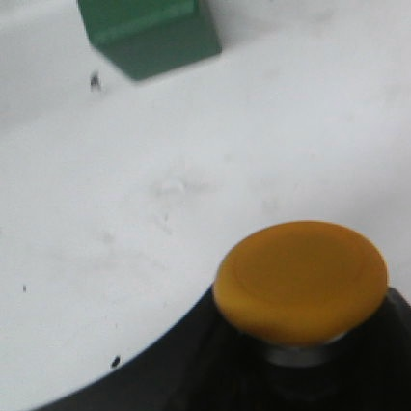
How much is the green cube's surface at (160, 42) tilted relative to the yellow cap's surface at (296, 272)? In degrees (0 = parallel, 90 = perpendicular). 44 deg
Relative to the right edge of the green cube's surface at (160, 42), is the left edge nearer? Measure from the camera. yes
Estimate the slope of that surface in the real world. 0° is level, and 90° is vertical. 90 deg
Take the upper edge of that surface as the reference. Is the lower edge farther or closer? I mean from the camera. farther
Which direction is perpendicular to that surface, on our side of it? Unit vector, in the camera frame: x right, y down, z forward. (0.28, 0.94, -0.17)
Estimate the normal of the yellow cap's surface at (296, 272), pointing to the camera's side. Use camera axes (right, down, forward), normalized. (-0.12, -0.83, -0.55)
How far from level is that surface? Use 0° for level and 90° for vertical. 49 deg
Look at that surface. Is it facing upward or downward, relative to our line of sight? up
